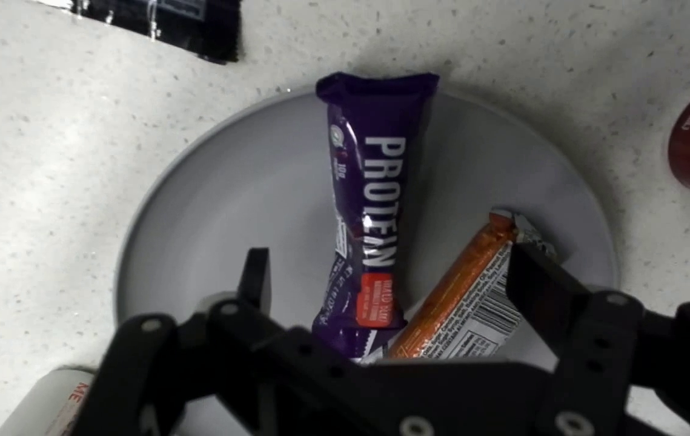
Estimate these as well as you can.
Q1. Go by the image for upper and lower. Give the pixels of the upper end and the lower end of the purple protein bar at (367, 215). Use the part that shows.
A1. (375, 72) and (359, 359)

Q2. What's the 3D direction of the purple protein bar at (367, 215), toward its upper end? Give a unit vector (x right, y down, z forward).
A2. x=0.04, y=-0.93, z=-0.37

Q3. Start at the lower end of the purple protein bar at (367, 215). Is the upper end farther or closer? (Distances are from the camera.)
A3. closer

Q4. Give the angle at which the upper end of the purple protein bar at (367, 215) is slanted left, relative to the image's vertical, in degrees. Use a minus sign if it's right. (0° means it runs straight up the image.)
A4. -3

